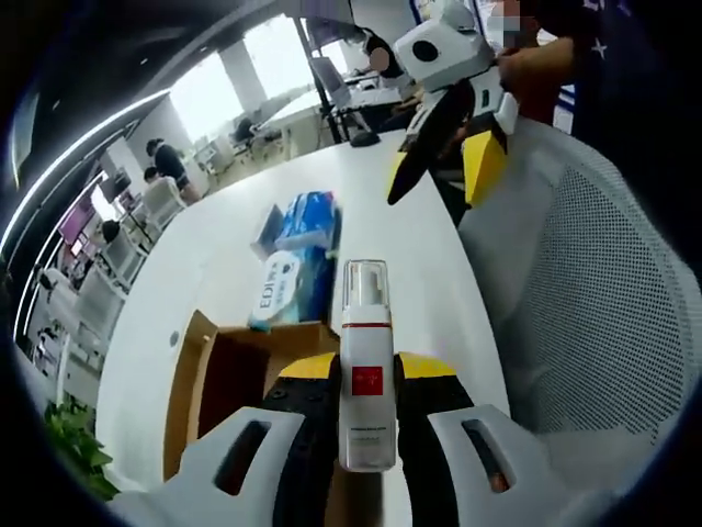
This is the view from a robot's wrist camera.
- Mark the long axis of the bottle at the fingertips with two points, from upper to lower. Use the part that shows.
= [364, 260] and [369, 471]
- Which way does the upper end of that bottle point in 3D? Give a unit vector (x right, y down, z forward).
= x=0.01, y=-0.82, z=0.57
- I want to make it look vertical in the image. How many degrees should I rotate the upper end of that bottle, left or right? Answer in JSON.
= {"turn": "right", "degrees": 1}
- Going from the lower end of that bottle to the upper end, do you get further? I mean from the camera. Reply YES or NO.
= YES
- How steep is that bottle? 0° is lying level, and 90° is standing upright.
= 5°.
